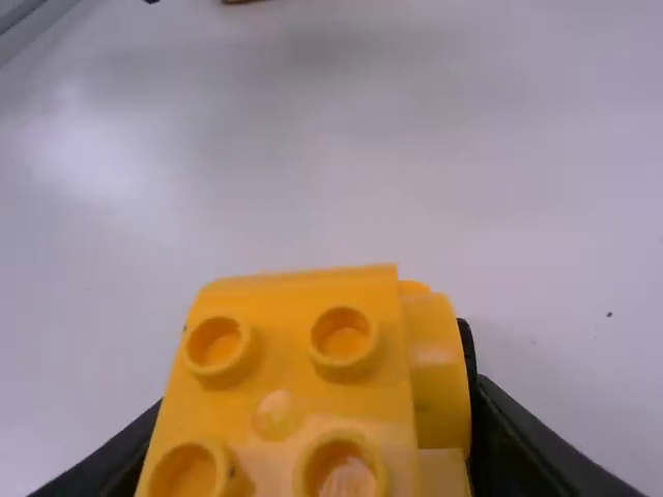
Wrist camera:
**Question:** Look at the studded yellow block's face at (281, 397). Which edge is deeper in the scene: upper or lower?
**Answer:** Upper

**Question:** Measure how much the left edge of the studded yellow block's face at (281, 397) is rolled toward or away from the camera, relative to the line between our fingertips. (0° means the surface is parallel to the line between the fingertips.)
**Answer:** 7 deg away

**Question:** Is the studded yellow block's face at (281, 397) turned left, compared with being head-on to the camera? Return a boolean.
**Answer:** True

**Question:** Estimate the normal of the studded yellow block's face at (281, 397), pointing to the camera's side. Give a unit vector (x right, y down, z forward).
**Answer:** [-0.15, -0.59, -0.80]

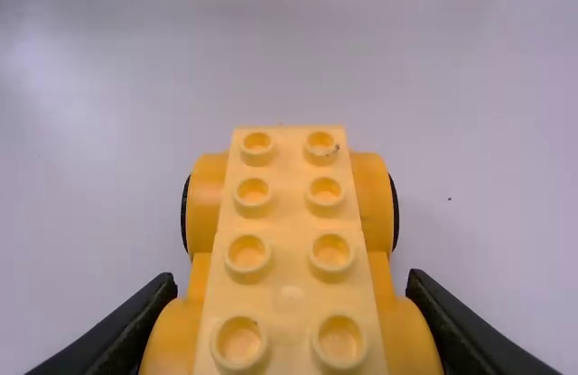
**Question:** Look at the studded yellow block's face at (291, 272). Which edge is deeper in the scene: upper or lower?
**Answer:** Upper

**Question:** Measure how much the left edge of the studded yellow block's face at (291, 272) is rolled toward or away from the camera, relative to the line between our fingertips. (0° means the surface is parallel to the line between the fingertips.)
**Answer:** 1 deg toward

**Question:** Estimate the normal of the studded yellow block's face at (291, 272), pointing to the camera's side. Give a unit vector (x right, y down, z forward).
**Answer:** [0.00, -0.63, -0.77]

